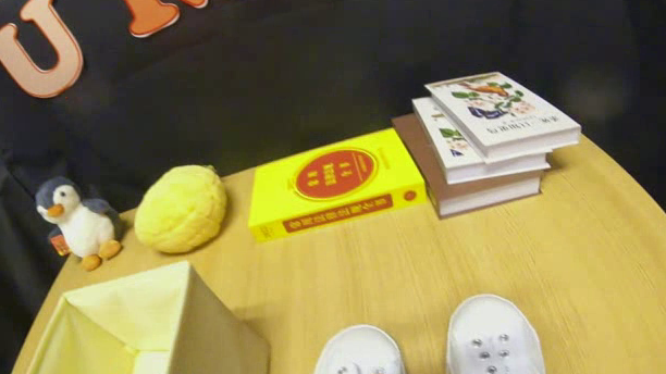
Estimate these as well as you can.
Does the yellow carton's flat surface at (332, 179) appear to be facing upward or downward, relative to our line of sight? upward
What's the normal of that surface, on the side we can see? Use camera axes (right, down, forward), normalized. x=-0.29, y=-0.78, z=-0.56
